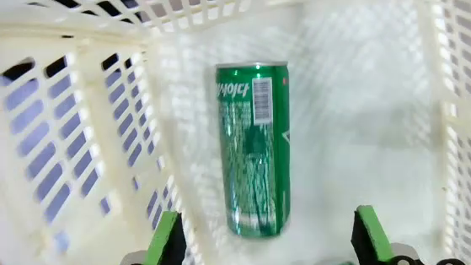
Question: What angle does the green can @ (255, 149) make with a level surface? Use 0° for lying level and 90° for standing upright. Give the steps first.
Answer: Ends: upper (248, 62); lower (263, 237)
Axis, lower to upper (right, down, forward): (-0.09, -0.96, -0.26)
Up: (-0.21, 0.26, -0.94)
Result: 1°

